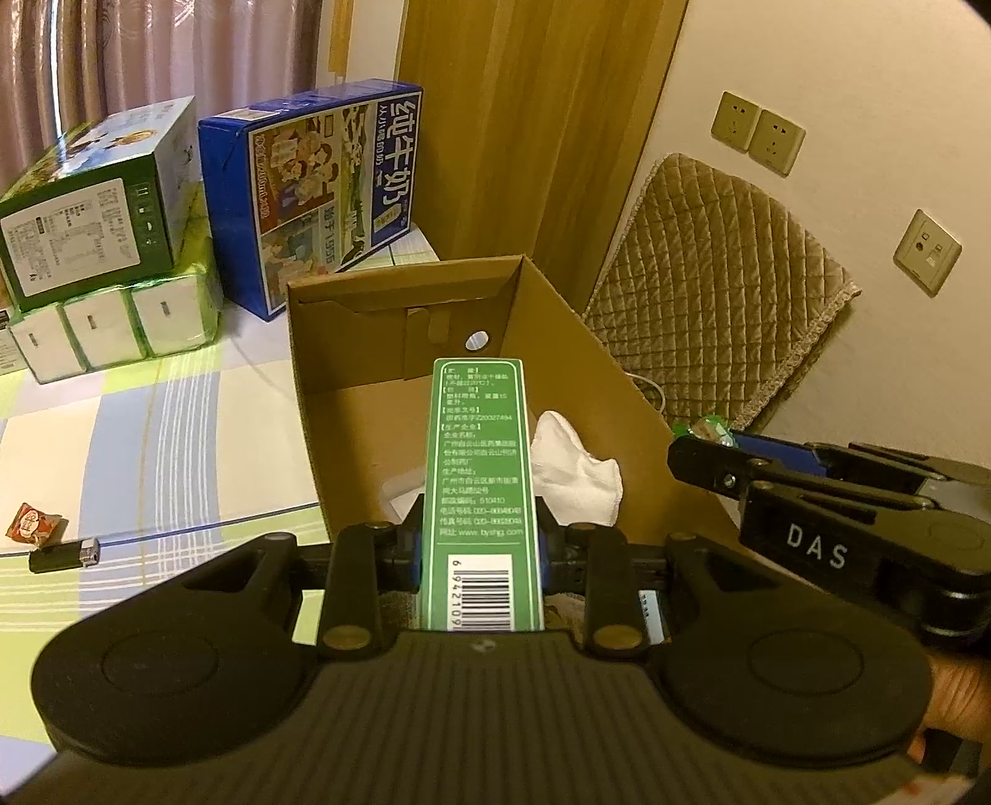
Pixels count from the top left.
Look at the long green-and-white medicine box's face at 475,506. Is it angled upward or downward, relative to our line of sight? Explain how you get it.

Normal (right, down, forward): (0.02, -0.64, -0.77)
Result: up

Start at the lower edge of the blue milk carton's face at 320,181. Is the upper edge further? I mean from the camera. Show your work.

Normal (right, down, forward): (0.87, 0.44, -0.22)
Result: no

